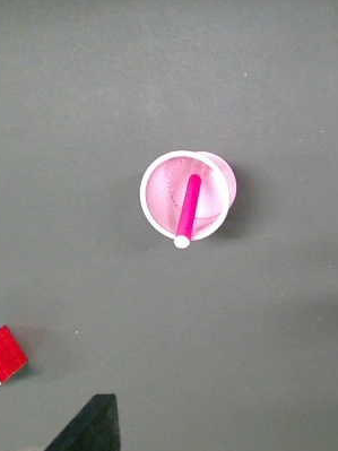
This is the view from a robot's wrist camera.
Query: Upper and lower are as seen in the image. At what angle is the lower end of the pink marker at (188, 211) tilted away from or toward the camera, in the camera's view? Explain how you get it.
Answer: Ends: lower (180, 248); upper (196, 174)
Axis, upper to lower (right, down, forward): x=-0.18, y=0.73, z=-0.66
Result: 44 deg toward
